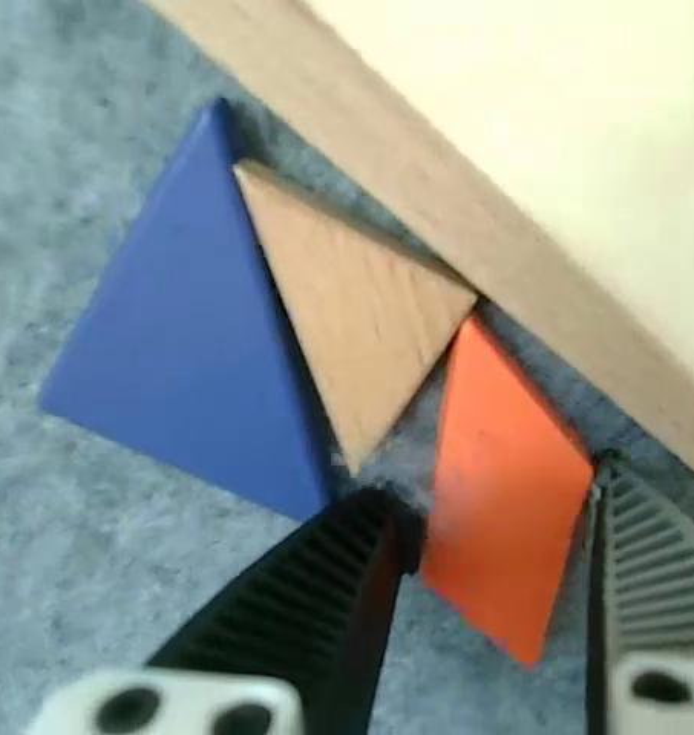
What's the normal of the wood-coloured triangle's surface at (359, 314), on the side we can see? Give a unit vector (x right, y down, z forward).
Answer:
[-0.07, 0.52, -0.85]
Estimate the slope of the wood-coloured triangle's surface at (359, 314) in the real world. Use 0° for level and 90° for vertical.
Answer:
2 deg
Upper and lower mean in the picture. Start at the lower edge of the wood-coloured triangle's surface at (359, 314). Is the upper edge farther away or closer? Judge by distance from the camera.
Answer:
closer
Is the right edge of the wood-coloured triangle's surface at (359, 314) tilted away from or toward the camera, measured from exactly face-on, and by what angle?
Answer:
4 deg toward
